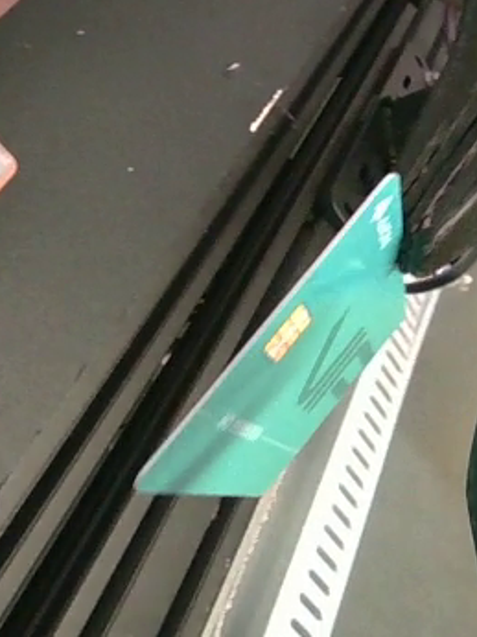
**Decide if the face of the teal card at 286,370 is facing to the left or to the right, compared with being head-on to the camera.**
To the right

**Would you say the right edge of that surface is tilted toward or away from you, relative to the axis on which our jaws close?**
Away from me

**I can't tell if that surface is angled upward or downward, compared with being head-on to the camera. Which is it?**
Downward

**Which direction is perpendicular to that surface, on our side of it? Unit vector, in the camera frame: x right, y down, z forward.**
(0.71, 0.60, -0.35)

